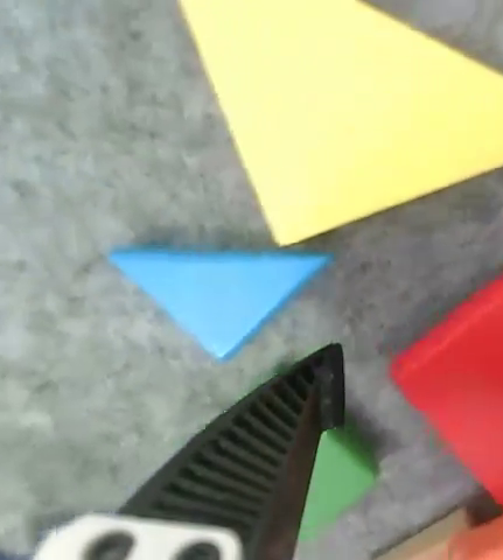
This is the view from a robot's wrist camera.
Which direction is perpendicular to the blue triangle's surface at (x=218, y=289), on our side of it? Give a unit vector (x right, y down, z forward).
(-0.23, 0.23, -0.95)
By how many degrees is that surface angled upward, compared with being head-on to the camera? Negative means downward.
-15
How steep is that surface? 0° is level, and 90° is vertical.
3°
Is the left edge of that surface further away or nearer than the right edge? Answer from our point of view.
Further away
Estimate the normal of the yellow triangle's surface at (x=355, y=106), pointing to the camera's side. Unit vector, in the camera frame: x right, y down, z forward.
(-0.22, 0.24, -0.94)
